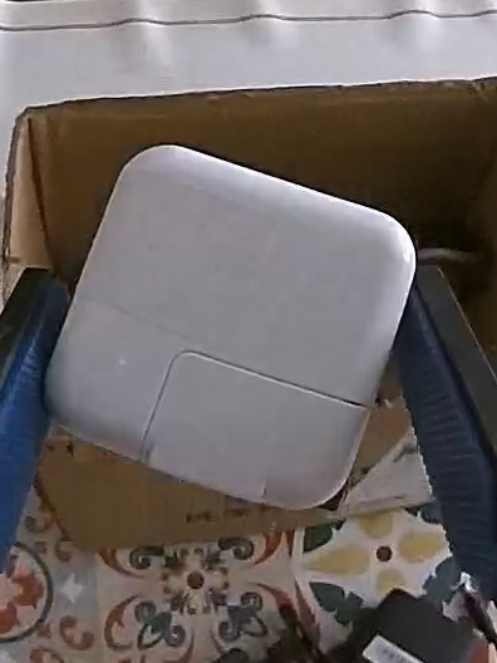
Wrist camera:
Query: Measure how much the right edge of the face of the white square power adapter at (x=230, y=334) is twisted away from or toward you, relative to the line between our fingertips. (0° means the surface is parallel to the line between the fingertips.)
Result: toward by 1 deg
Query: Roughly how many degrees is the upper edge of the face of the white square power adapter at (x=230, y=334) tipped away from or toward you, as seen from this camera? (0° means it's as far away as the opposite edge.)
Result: away by 1 deg
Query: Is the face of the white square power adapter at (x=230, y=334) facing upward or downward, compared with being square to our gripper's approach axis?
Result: up
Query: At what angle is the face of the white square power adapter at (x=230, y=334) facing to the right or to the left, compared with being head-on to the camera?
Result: 0 deg
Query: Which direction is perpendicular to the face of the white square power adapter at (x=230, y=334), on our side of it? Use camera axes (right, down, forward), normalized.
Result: [0.01, -0.03, -1.00]
